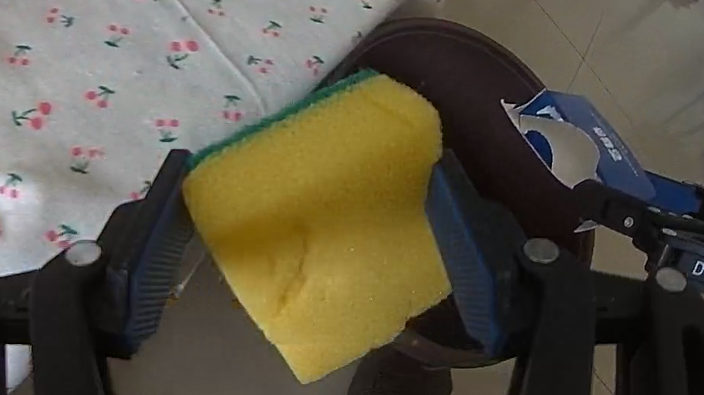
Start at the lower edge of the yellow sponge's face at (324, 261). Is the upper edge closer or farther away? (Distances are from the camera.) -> closer
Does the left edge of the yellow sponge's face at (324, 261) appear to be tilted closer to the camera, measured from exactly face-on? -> yes
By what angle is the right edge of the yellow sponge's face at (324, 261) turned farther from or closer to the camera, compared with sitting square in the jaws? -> 14° farther
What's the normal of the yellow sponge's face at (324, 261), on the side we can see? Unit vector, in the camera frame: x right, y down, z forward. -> [0.33, 0.51, -0.79]
